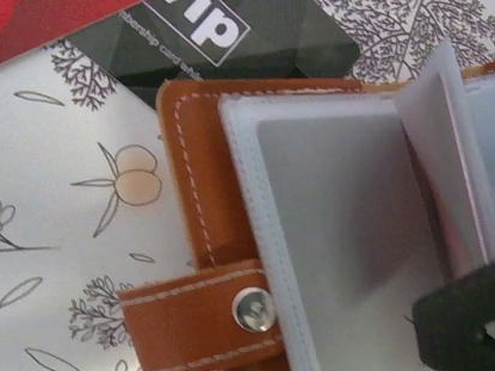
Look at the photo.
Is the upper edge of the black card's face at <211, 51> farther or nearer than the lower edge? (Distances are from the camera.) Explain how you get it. Normal (right, down, forward): (0.20, -0.13, -0.97)
Result: farther
